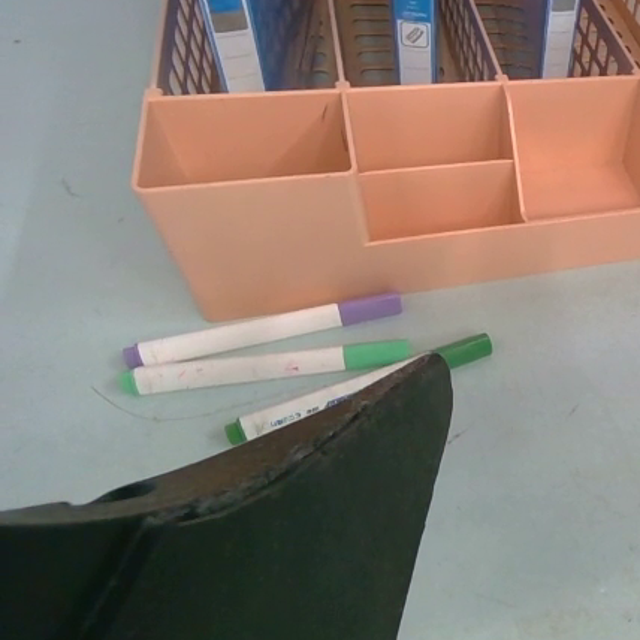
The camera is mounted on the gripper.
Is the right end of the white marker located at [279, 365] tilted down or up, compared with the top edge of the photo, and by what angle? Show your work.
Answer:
Ends: right [410, 350]; left [120, 384]
Result: Up by 7°
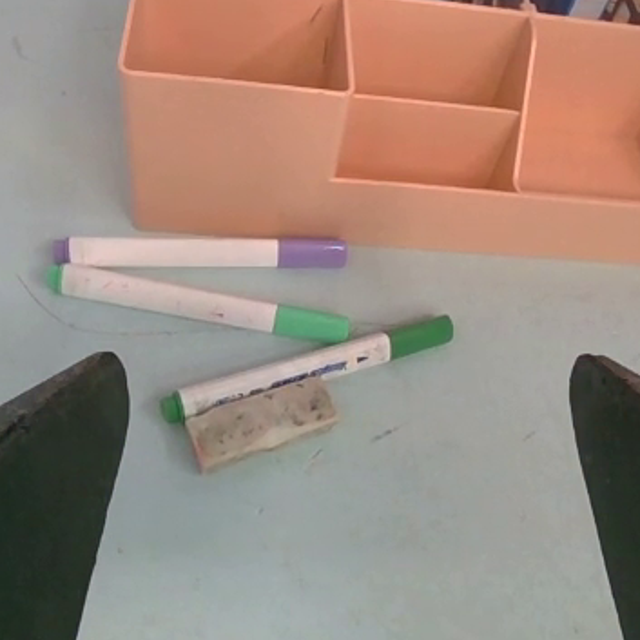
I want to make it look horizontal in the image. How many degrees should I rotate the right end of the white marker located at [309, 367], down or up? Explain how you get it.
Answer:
Ends: right [453, 329]; left [160, 407]
Result: Turn it down by 15°
